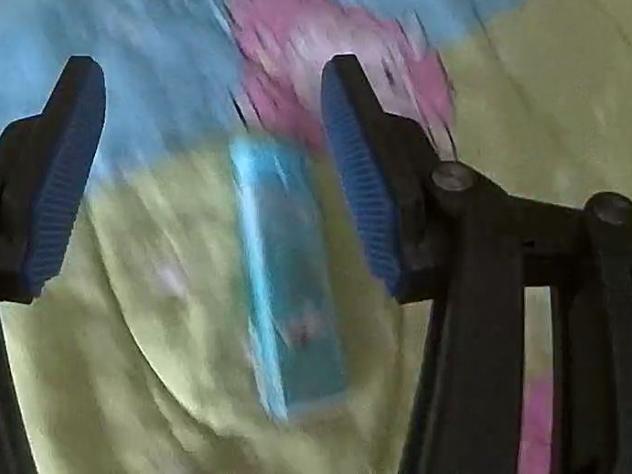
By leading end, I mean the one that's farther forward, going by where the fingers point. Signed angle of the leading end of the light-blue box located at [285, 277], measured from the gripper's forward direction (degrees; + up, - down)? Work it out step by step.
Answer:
Ends: upper [265, 133]; lower [303, 417]
Axis, lower to upper (right, down, forward): x=-0.16, y=-0.98, z=0.14
Fingers: x=-0.16, y=-0.73, z=0.66
Result: 33
